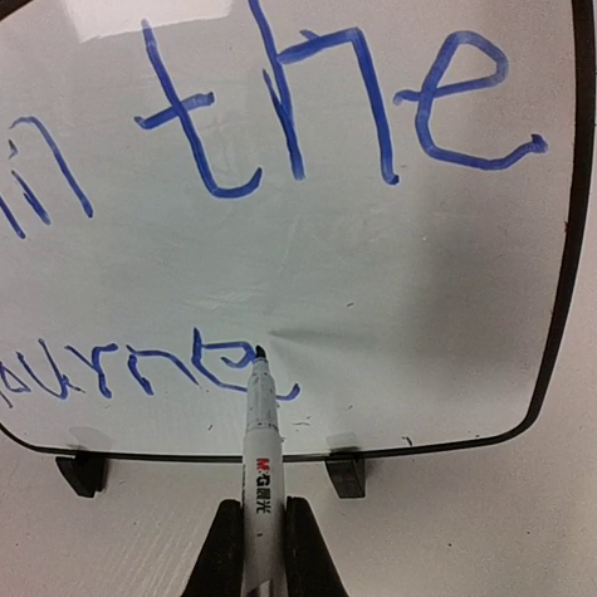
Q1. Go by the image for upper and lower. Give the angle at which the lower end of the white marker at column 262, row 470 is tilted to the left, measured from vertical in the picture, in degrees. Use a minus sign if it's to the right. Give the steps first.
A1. Ends: lower column 263, row 595; upper column 262, row 346
Result: 0

